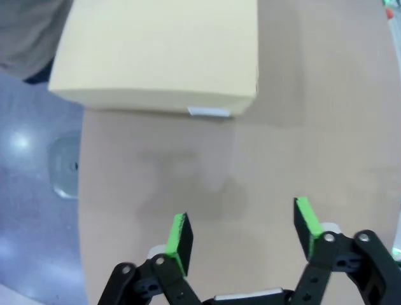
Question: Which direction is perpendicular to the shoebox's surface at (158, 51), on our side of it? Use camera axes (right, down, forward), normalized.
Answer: (0.04, -0.04, -1.00)

